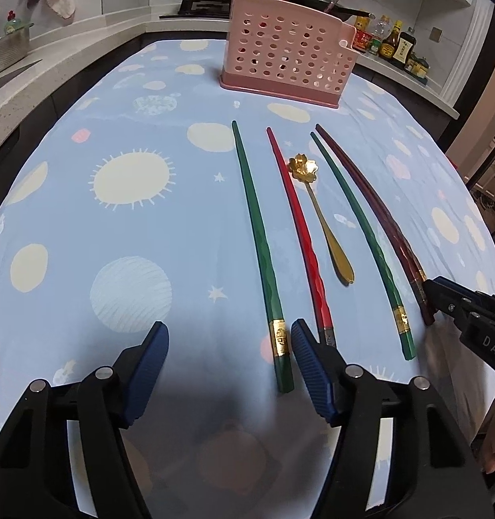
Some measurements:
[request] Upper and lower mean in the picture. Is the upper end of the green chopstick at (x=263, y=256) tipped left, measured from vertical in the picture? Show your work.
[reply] Ends: upper (x=233, y=120); lower (x=286, y=392)
Result: yep
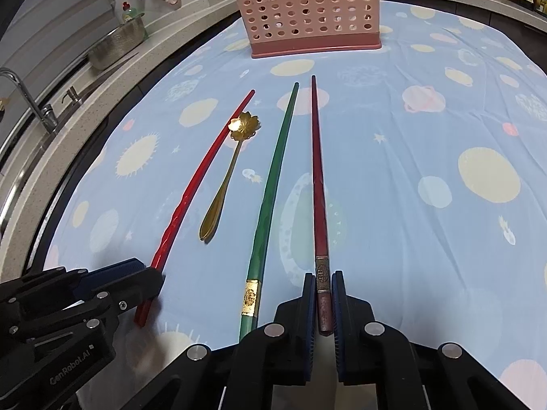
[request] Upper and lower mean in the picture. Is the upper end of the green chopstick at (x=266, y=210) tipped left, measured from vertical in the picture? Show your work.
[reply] Ends: upper (x=297, y=82); lower (x=247, y=341)
Result: nope
